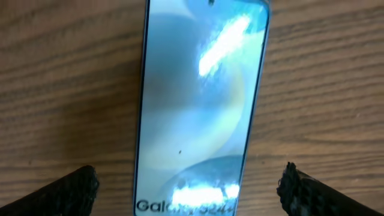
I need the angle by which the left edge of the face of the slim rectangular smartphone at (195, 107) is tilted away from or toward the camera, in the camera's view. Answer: toward the camera by 4°
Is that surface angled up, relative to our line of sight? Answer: no
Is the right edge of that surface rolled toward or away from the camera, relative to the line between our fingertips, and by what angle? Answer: away from the camera by 3°
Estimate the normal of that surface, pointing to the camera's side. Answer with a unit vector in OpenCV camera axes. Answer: [0.05, 0.19, -0.98]
